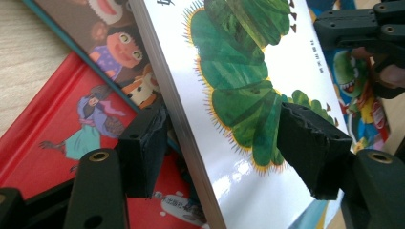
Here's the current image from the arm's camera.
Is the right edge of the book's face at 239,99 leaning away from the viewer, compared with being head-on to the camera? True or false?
True
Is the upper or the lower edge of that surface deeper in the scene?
Upper
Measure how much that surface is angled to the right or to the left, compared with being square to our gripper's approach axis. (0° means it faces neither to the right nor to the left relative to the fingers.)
35° right
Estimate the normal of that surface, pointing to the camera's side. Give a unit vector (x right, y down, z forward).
(0.53, -0.12, -0.84)
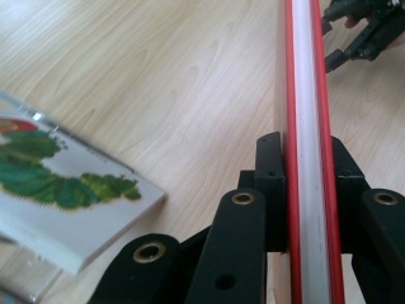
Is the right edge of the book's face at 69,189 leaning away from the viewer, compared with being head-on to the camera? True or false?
True
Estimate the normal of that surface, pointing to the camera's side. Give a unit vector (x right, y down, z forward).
(0.47, -0.83, -0.31)
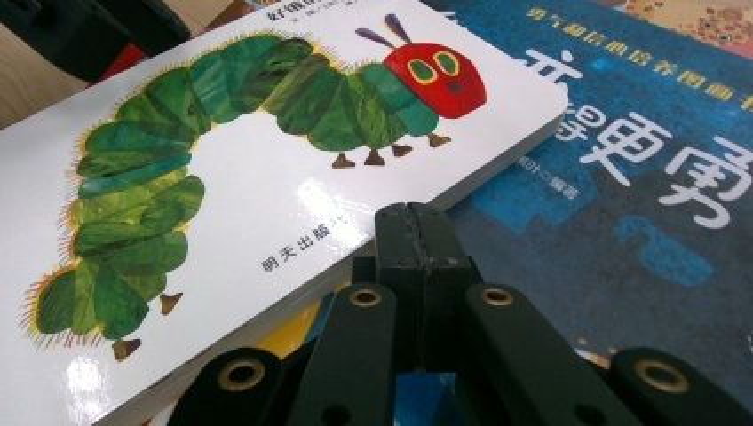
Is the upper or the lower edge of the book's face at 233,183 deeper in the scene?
Upper
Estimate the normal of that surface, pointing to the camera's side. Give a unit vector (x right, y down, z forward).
(-0.10, -0.51, -0.85)
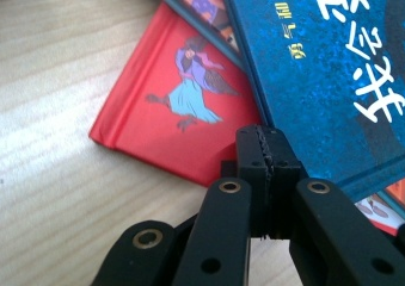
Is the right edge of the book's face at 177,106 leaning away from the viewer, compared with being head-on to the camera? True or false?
True
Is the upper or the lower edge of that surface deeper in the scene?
Upper
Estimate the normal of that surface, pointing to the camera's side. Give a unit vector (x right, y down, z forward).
(0.25, -0.18, -0.95)
